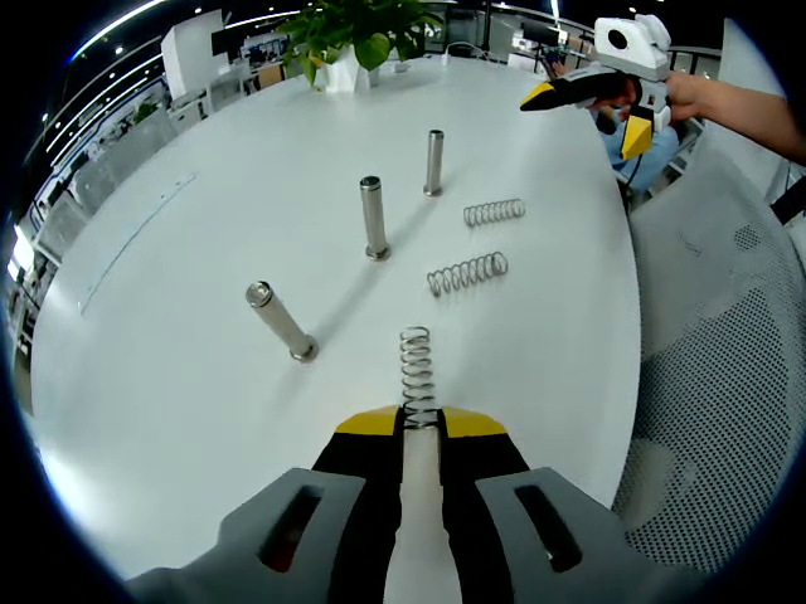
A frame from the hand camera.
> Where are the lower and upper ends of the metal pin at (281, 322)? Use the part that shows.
(313, 359) and (252, 284)
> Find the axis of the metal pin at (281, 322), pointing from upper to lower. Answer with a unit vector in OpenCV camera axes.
[0.03, 0.54, 0.84]
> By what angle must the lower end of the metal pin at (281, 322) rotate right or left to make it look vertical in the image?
turn it 39° left
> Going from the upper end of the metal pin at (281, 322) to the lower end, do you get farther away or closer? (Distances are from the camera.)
farther away
